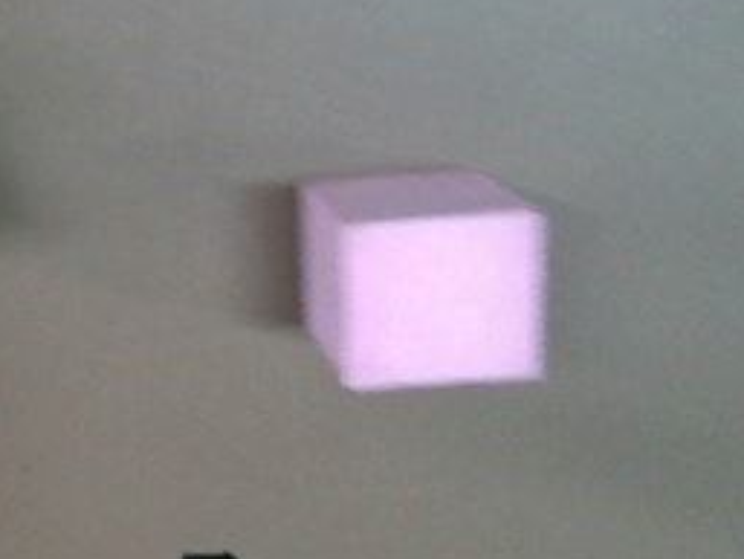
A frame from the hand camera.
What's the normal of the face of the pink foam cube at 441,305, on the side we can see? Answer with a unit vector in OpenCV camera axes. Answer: (0.24, 0.32, -0.92)
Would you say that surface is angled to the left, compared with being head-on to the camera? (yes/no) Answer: No.
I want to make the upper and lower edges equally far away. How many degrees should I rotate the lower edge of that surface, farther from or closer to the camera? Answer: Turn it 21° closer to the camera.
